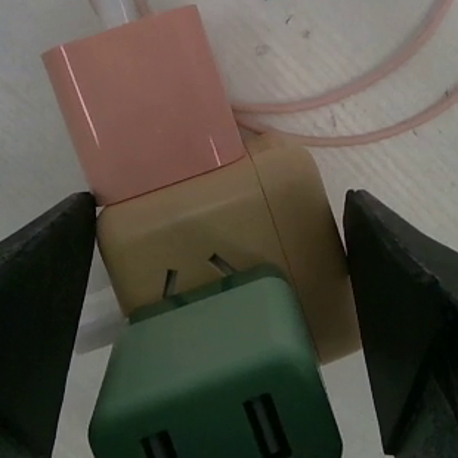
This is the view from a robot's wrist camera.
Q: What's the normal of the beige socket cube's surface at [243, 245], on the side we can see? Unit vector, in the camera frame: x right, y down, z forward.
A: x=0.05, y=0.18, z=-0.98
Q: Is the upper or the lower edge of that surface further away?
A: lower
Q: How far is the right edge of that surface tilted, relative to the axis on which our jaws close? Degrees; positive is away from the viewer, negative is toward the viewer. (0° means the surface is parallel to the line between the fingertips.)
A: 4
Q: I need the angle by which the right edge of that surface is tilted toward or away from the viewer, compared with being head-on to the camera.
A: 4° away
